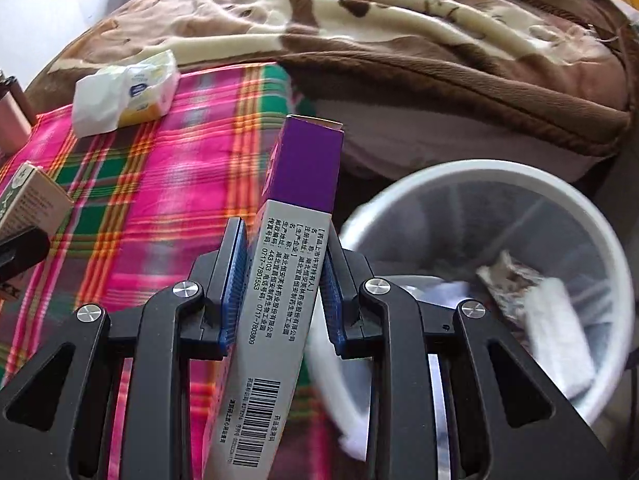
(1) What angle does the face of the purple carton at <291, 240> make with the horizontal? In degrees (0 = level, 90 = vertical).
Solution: 28°
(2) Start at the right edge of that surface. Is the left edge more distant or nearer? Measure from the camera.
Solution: nearer
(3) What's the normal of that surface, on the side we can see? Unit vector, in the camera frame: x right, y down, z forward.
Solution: x=0.24, y=-0.13, z=-0.96
